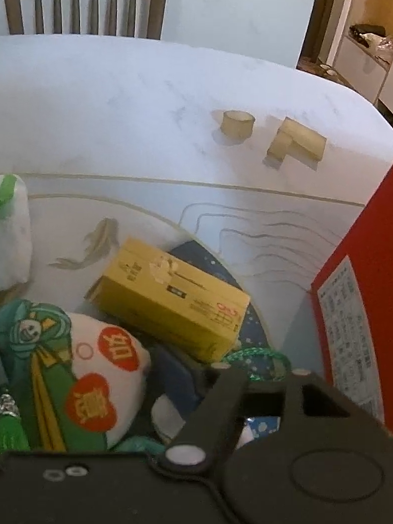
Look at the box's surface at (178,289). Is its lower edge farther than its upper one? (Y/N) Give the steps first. Normal (right, down, forward): [0.27, -0.58, -0.77]
Result: N
